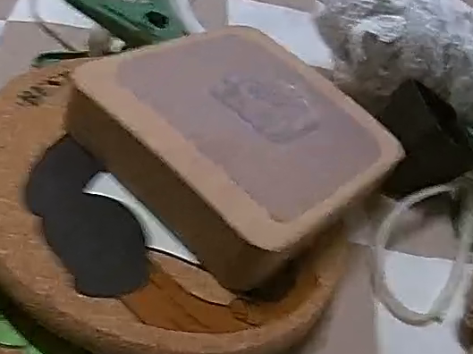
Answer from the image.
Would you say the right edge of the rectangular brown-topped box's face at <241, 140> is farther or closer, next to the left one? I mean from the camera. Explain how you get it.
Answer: Normal (right, down, forward): (0.35, -0.68, -0.65)
Result: farther
